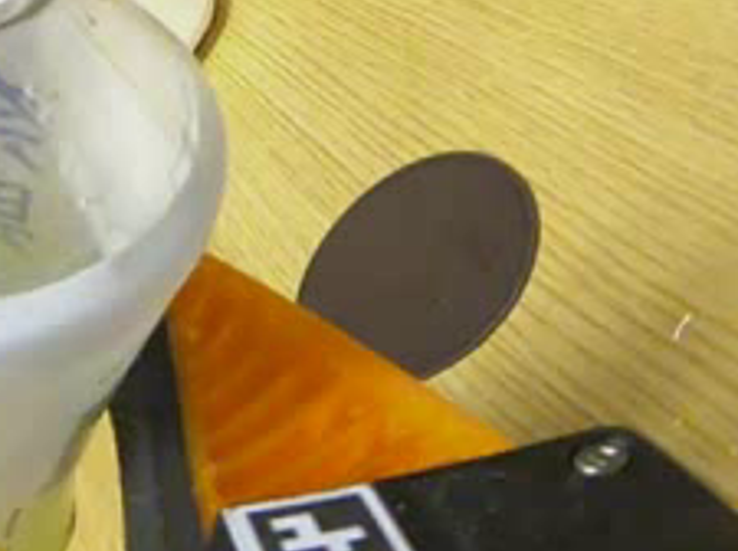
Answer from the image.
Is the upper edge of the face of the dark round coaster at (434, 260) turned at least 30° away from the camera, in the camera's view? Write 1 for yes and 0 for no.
0
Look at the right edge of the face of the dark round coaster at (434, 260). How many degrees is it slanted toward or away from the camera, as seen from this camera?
toward the camera by 33°
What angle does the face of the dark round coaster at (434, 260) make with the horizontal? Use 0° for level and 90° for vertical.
2°
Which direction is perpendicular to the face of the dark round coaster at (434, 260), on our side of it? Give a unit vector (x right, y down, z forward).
x=-0.55, y=-0.32, z=-0.77
